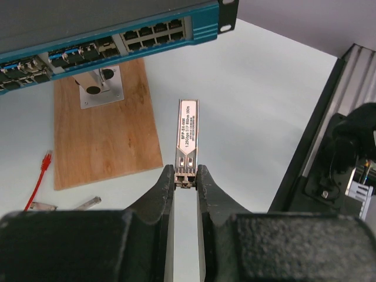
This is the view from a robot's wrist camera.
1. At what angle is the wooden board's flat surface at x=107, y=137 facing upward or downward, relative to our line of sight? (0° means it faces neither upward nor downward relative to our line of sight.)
upward by 23 degrees
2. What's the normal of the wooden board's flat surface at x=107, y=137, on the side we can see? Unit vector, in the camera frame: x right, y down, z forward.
(-0.02, -0.36, -0.93)
